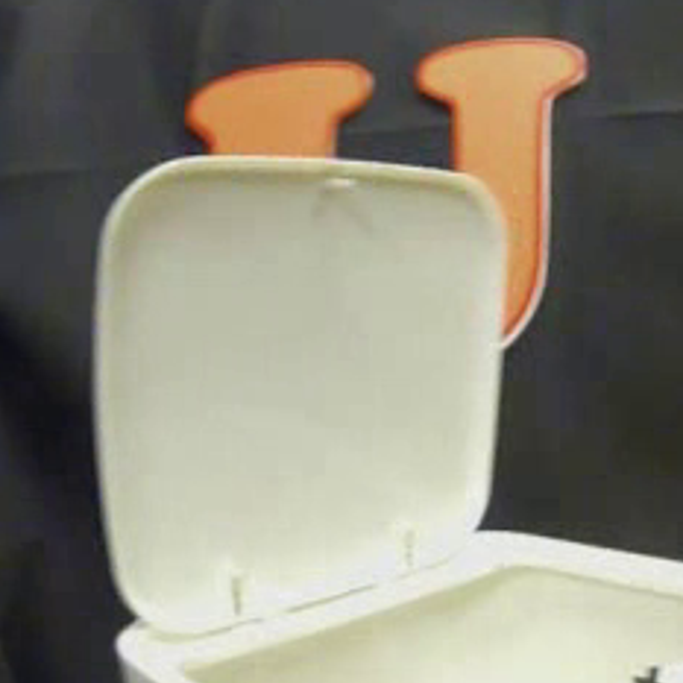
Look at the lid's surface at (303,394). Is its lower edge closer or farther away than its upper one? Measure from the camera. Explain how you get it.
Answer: Normal (right, down, forward): [0.59, 0.09, -0.80]
Result: Farther away
